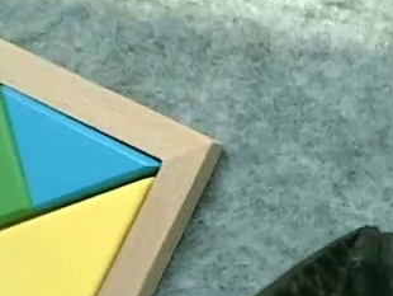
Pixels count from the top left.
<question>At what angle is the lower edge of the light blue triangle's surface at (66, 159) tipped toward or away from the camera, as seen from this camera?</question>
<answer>4° toward the camera.</answer>
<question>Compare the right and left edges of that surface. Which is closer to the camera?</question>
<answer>The right edge.</answer>
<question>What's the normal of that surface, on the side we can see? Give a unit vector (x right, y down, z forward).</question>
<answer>[-0.40, -0.07, -0.91]</answer>
